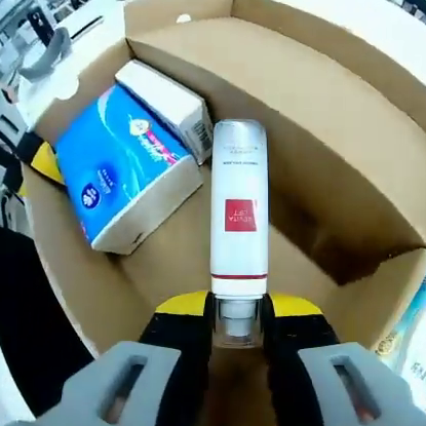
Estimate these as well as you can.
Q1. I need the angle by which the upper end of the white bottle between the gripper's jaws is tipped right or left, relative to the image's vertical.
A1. 2° right.

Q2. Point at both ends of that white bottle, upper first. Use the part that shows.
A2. <242, 120> and <235, 346>

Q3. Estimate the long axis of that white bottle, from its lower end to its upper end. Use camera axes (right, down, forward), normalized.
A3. x=0.04, y=-1.00, z=0.04

